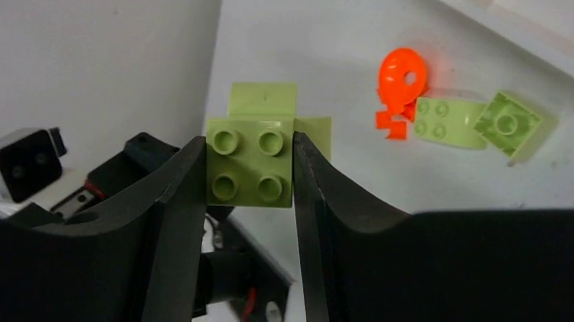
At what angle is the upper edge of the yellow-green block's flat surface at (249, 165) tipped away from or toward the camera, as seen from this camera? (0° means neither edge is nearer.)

toward the camera by 4 deg

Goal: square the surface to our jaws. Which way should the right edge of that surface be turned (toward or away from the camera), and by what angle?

turn it away from the camera by 6 deg

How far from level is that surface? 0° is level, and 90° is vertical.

53 deg

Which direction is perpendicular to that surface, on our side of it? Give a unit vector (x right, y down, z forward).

[-0.06, 0.06, -1.00]

